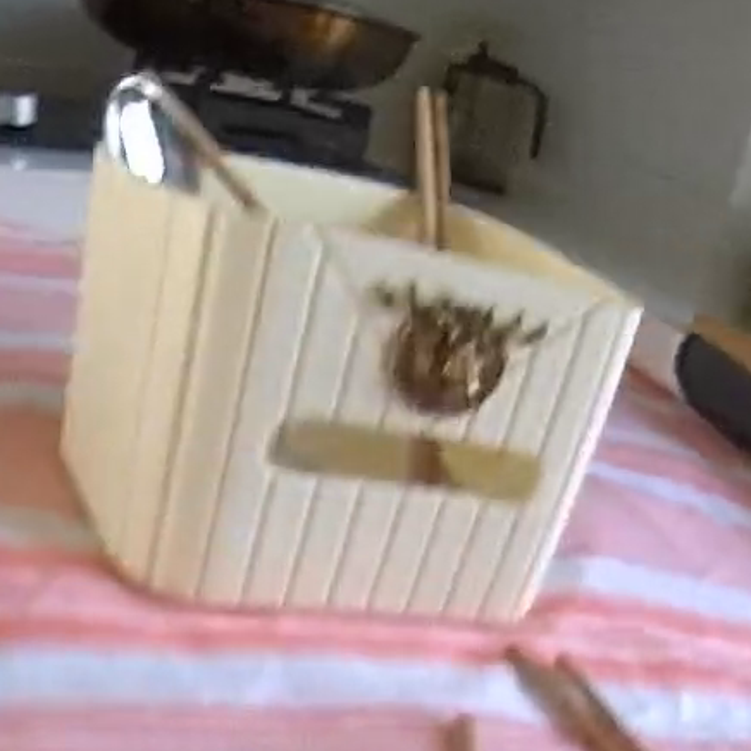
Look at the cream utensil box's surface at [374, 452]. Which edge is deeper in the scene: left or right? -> Right
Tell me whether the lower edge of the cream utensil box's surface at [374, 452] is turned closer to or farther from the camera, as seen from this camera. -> Farther
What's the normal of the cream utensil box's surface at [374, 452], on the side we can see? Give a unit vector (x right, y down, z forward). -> [0.40, 0.38, -0.84]
